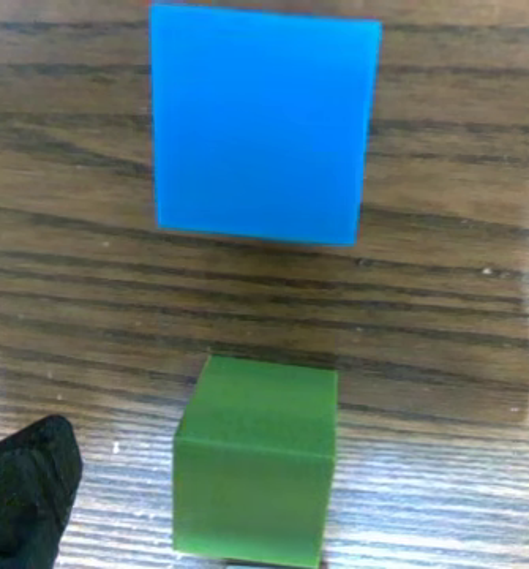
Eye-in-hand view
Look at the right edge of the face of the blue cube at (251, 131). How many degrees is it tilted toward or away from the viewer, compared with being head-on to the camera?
Toward by 8 deg.
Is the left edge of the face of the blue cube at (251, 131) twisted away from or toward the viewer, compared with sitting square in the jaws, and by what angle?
Toward by 3 deg.
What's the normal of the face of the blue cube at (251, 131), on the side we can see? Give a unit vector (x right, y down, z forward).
x=-0.11, y=0.30, z=-0.95
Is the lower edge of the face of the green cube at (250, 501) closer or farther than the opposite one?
Farther.
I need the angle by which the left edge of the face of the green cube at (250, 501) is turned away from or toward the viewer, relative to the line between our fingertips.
Toward by 2 deg.
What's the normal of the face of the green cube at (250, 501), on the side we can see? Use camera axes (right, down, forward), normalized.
x=-0.12, y=0.37, z=-0.92
